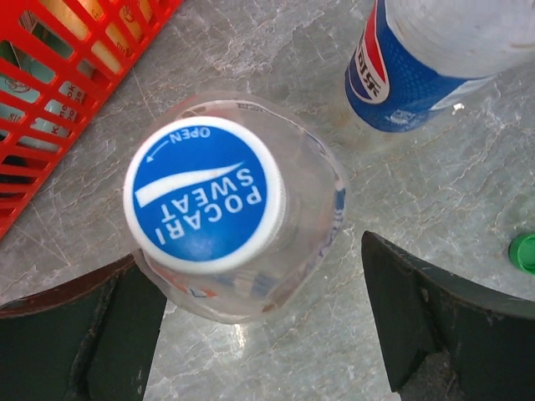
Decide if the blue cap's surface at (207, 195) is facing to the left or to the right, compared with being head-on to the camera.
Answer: Left.
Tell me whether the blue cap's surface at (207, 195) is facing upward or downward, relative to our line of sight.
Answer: Up.
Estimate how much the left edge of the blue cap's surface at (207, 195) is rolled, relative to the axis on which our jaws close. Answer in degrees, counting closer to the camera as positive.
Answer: -7
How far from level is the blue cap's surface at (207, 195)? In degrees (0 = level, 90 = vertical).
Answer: 8°.
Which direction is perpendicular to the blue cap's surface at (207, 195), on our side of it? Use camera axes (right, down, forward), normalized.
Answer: [-0.13, -0.16, -0.98]
